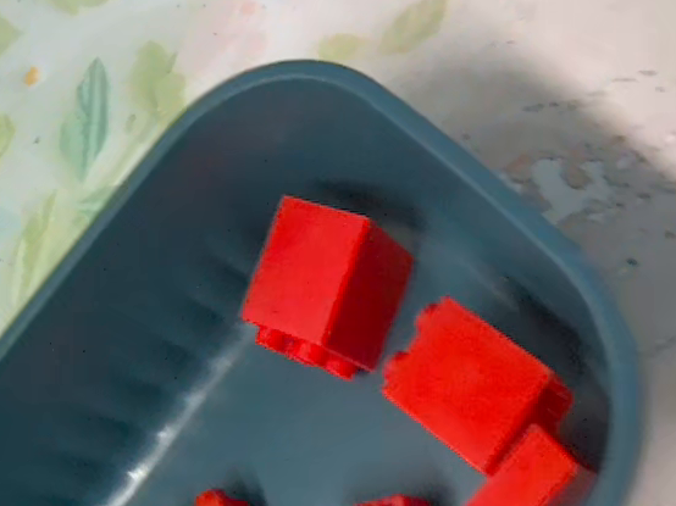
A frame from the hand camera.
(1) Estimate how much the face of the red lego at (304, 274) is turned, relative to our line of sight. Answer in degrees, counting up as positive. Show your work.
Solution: Normal (right, down, forward): x=-0.49, y=-0.30, z=-0.82
Result: 19
